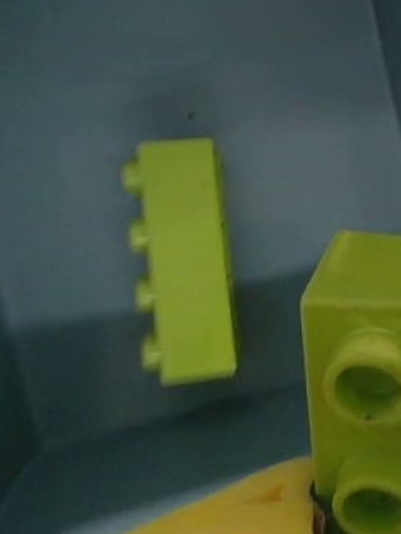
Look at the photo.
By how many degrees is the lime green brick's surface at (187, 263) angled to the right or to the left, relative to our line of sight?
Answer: left by 5°
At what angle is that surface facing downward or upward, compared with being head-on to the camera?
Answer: down by 2°
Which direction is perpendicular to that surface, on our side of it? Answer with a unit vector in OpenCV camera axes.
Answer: x=-0.08, y=0.04, z=-1.00
